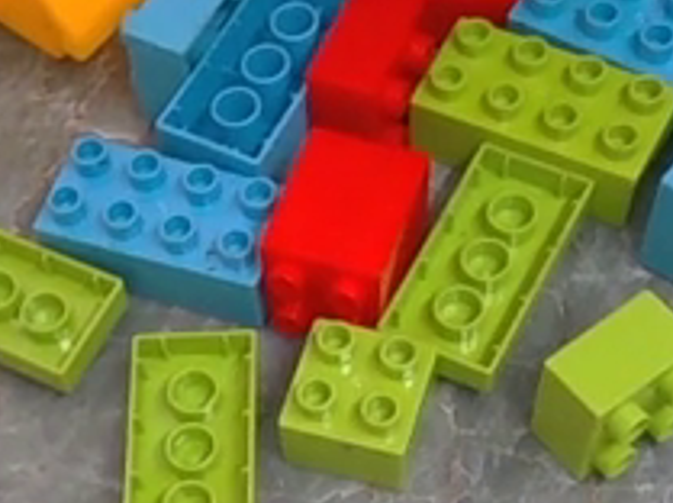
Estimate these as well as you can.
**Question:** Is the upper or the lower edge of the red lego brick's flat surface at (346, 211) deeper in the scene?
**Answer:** Upper.

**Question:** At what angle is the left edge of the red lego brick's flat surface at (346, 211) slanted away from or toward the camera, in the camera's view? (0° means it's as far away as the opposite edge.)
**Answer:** 1° away.

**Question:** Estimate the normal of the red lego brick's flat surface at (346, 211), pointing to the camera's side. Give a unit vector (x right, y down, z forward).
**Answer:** (-0.02, -0.59, -0.80)

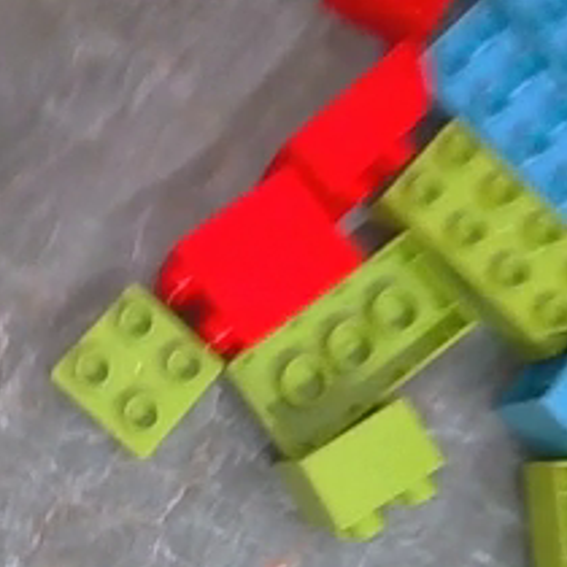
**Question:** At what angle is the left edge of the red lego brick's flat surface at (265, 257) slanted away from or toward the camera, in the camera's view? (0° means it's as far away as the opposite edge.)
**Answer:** 12° toward.

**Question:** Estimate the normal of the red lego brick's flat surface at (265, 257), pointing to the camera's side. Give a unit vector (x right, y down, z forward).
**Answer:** (0.22, -0.16, -0.96)

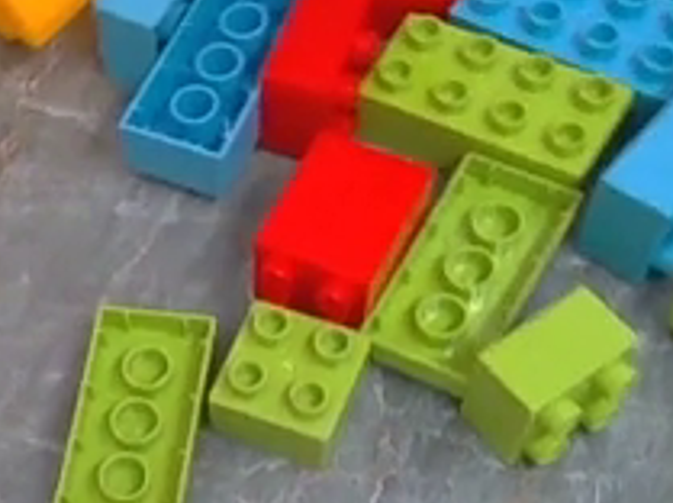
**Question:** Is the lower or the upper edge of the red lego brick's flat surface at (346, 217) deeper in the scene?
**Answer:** Upper.

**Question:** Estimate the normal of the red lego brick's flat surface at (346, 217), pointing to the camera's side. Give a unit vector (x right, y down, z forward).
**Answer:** (0.06, -0.53, -0.84)

